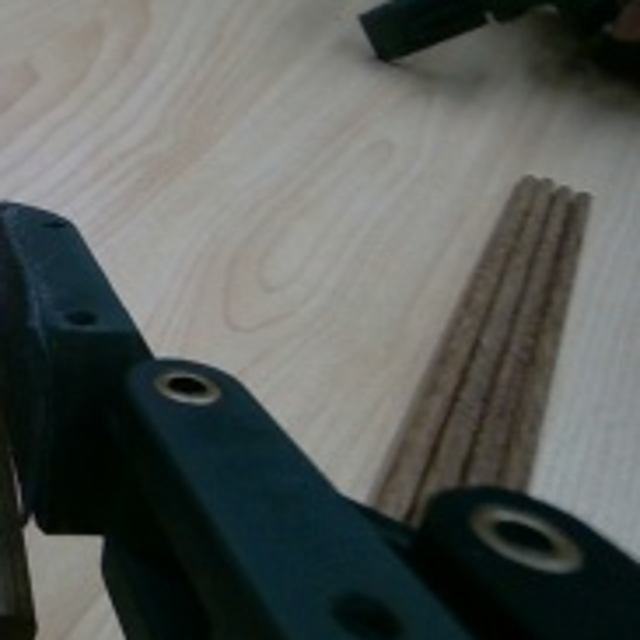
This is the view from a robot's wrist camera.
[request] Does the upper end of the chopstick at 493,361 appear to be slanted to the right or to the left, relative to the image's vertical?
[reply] To the right.
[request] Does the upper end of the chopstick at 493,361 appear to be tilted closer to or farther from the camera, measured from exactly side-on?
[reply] Farther from the camera.
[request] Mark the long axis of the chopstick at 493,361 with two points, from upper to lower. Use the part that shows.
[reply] 565,183 and 424,532
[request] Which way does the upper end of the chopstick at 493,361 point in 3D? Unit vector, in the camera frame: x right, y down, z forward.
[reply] x=0.34, y=-0.56, z=0.75
